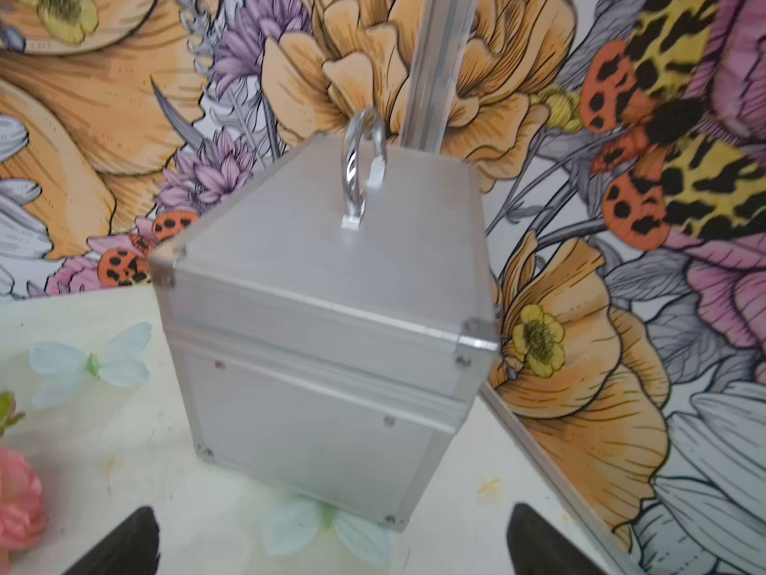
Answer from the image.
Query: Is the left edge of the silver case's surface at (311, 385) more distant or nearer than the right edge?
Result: more distant
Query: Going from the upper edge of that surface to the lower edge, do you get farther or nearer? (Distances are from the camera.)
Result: farther
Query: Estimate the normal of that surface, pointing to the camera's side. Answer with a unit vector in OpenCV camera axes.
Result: [-0.16, 0.52, -0.84]
